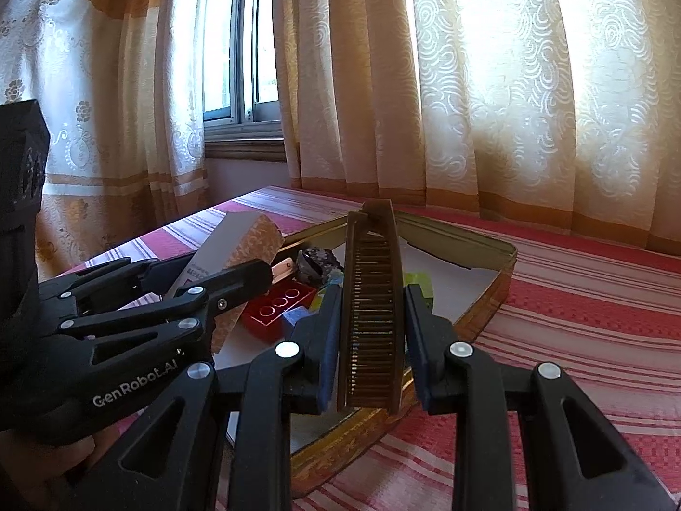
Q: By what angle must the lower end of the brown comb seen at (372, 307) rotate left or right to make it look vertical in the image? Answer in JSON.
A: {"turn": "none", "degrees": 0}
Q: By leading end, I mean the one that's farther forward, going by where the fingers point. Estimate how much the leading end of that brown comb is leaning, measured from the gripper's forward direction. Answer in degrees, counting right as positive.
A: 0
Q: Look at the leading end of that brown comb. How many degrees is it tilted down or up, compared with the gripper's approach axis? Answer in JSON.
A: {"direction": "up", "degrees": 36}
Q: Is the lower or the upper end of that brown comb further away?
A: Upper
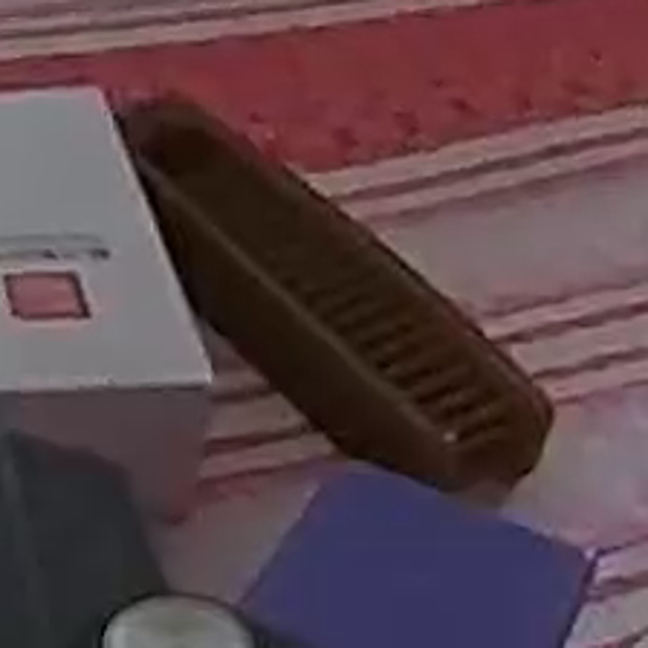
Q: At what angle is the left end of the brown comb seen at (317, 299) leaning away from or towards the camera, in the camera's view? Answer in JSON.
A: {"direction": "away", "degrees": 36}
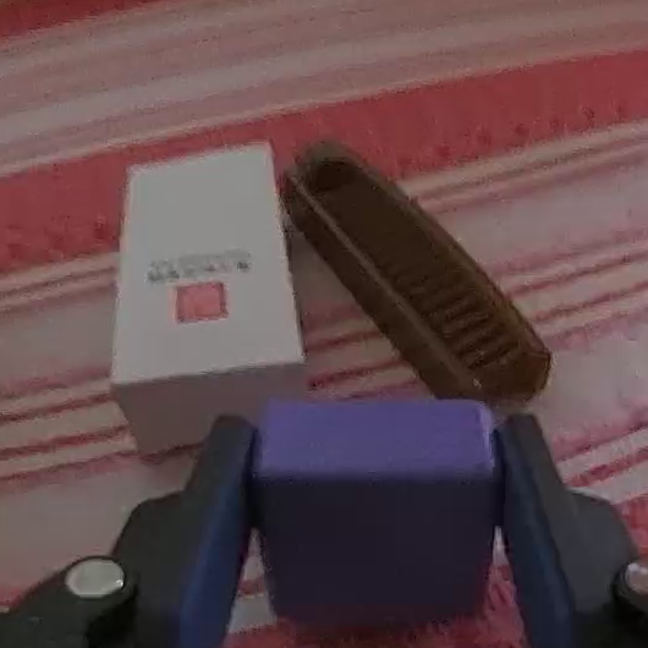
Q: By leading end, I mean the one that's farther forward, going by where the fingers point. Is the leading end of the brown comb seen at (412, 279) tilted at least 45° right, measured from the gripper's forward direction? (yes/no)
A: No
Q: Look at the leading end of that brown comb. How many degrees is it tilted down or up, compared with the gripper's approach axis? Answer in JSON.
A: {"direction": "up", "degrees": 26}
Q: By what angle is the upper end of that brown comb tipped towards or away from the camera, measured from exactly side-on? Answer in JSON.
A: {"direction": "away", "degrees": 39}
